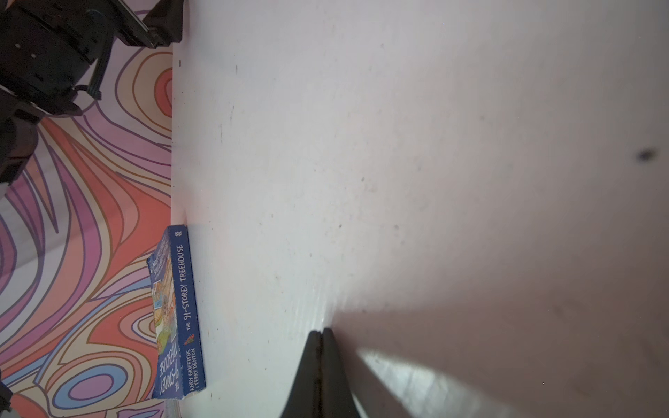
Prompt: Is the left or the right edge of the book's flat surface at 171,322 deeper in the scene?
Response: the left edge

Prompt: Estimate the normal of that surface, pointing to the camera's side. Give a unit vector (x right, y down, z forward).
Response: (-0.67, -0.03, -0.74)

